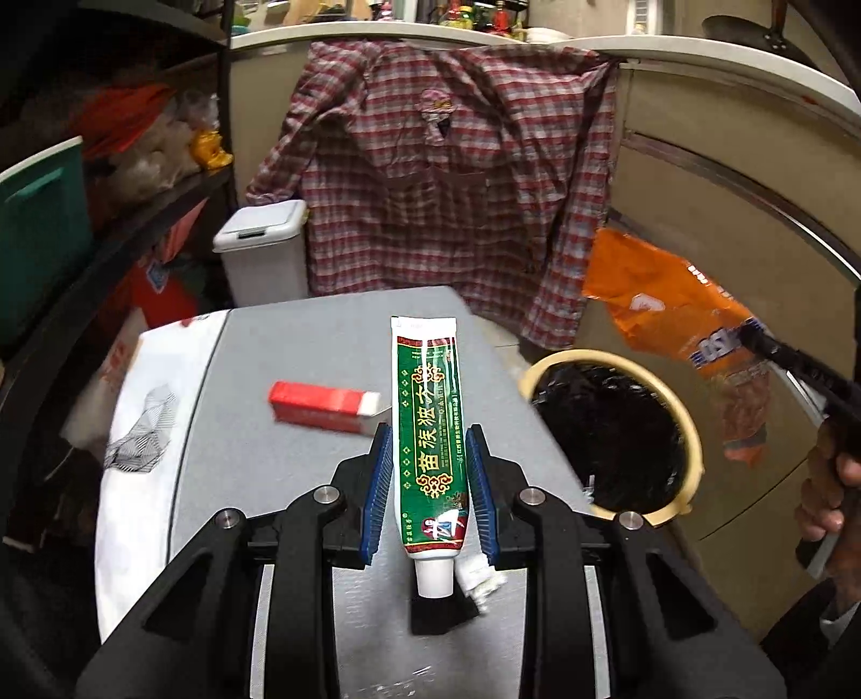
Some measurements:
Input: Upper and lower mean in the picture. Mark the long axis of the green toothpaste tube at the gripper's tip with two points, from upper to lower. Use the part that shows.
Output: <421, 315> and <437, 597>
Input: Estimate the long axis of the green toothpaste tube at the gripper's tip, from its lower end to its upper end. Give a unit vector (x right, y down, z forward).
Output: x=-0.06, y=-0.89, z=0.46
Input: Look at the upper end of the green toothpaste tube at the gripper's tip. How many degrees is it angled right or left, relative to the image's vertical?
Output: 3° left
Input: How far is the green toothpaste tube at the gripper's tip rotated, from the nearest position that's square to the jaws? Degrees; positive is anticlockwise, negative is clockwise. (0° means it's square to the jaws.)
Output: 4
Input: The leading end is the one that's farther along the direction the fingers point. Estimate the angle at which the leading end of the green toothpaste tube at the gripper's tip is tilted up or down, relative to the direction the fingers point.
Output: 47° up
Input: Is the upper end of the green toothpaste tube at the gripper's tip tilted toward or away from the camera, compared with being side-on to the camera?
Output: away from the camera
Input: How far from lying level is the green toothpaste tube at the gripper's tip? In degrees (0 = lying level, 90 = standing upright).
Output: 21°
